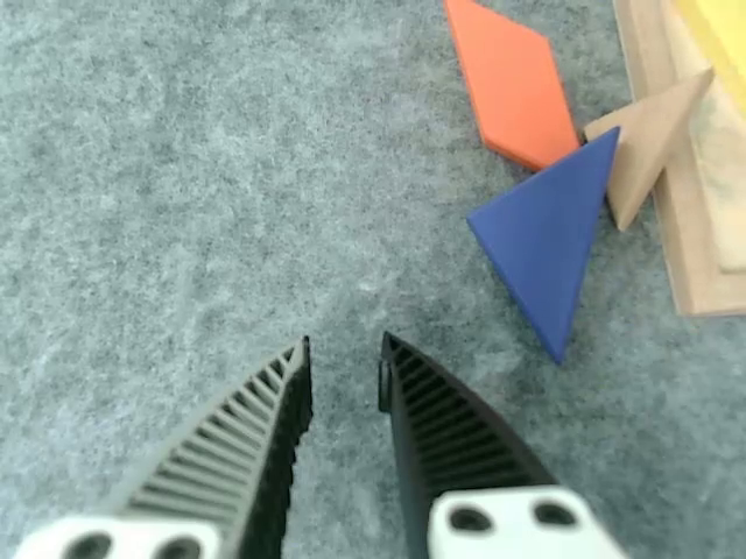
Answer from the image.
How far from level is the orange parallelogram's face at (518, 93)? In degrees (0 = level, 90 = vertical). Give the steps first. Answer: Normal (right, down, forward): x=-0.10, y=-0.05, z=-0.99
Up: x=-0.03, y=-0.22, z=-0.98
Result: 10 deg
